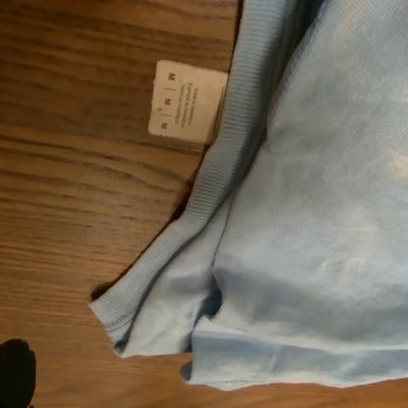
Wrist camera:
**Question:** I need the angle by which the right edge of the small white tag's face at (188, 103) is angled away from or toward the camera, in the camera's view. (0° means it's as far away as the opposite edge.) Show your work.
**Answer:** Normal (right, down, forward): [0.03, 0.56, -0.82]
Result: 0°

